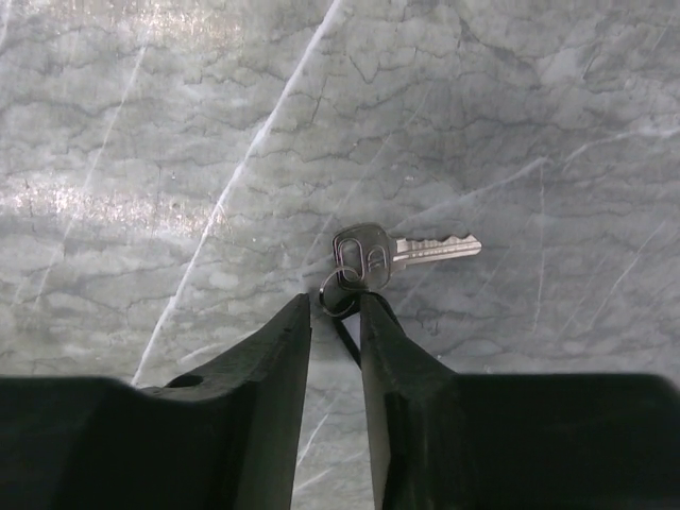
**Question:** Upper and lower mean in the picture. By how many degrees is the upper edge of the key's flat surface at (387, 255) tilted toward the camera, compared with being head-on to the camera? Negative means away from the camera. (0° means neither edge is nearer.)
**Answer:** 21

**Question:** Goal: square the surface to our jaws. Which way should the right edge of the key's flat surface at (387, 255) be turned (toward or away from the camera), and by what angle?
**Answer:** Turn it toward the camera by 5 degrees

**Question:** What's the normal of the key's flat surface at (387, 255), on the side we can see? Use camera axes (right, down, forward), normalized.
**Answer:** (0.07, 0.36, -0.93)

